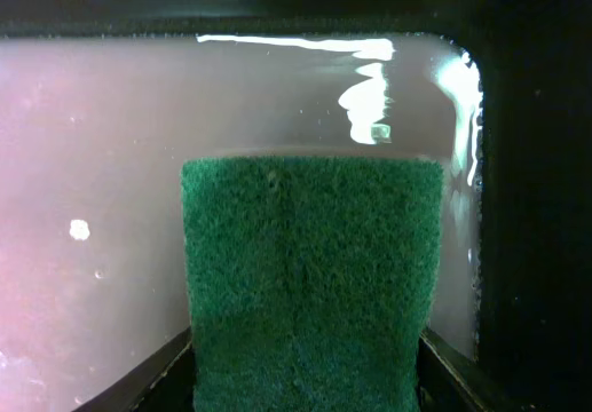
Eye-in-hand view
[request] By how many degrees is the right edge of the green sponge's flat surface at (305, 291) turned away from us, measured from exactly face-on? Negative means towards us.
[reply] -2
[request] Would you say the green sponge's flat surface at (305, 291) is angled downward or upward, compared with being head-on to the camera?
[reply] downward
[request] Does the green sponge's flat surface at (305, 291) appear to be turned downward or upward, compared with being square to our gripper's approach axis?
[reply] upward
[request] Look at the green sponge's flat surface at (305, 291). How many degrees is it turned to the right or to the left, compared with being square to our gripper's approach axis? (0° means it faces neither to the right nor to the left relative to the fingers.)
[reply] to the left by 1 degree
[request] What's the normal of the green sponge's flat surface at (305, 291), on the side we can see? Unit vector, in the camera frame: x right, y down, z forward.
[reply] [-0.05, 0.08, -1.00]
